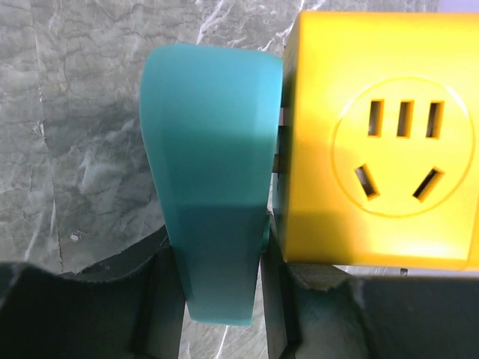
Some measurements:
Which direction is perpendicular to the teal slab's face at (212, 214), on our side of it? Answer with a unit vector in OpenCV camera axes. x=0.02, y=0.65, z=-0.76
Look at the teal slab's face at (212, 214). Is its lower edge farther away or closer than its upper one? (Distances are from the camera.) Farther away
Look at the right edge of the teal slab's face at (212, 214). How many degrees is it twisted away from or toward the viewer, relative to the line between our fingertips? Away by 2 degrees
